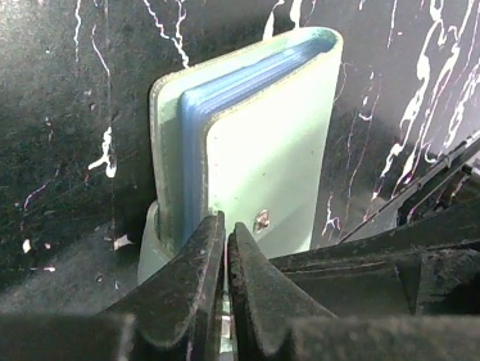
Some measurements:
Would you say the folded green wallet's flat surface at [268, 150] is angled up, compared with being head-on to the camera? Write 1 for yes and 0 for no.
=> 0
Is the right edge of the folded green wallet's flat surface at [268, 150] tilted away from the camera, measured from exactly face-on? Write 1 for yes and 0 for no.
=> 1
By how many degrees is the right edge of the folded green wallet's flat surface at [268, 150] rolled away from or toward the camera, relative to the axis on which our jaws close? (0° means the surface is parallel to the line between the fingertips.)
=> away by 50°
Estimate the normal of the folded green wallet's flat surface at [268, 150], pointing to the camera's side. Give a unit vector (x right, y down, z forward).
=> x=0.77, y=0.38, z=-0.51
